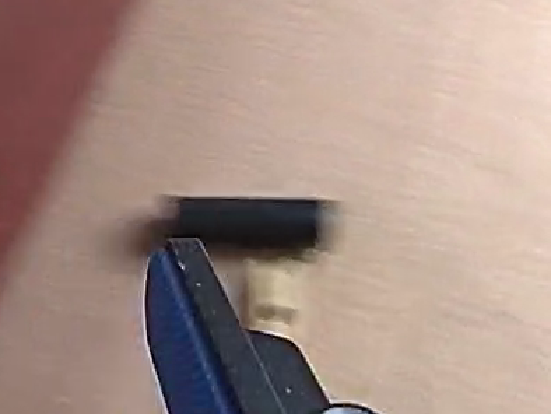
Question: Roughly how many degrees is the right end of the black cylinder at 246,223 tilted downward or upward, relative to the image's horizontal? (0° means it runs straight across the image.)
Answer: 4° down

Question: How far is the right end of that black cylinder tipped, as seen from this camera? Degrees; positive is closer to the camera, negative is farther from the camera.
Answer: -2

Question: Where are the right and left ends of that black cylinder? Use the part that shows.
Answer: 327,228 and 165,216

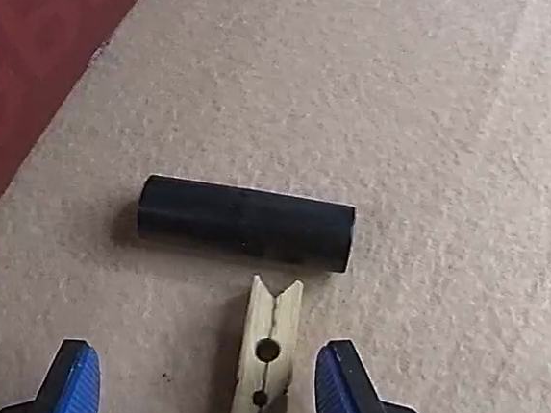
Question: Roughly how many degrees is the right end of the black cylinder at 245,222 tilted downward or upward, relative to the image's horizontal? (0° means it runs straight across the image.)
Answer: 11° down

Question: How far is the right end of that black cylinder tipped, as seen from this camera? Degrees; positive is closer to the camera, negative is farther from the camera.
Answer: 6

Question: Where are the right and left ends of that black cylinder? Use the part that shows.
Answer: 352,243 and 138,200

